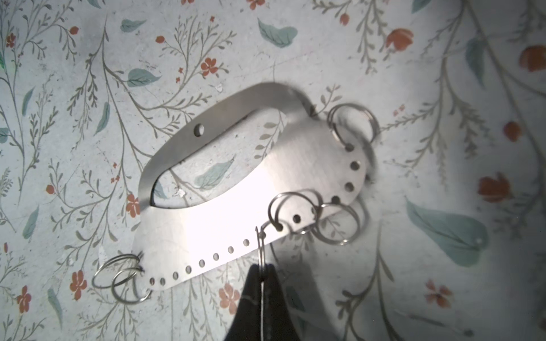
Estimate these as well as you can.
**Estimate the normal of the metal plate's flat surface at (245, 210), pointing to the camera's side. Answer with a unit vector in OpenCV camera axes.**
[-0.28, -0.10, -0.95]

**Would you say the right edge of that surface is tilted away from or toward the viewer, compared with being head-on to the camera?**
Toward the viewer.

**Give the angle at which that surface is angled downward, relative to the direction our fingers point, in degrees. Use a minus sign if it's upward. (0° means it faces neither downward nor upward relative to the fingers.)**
-34

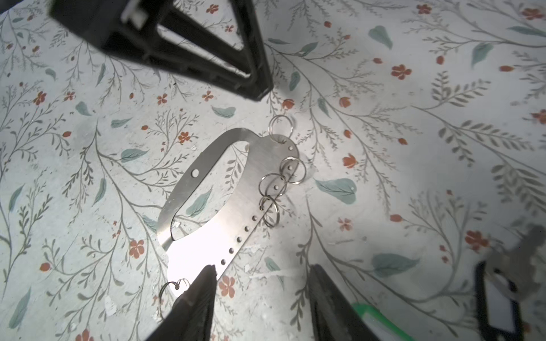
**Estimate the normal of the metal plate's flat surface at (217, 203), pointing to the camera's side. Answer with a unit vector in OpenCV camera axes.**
[-0.11, -0.31, -0.94]

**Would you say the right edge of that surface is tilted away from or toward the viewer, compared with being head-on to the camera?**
Toward the viewer.

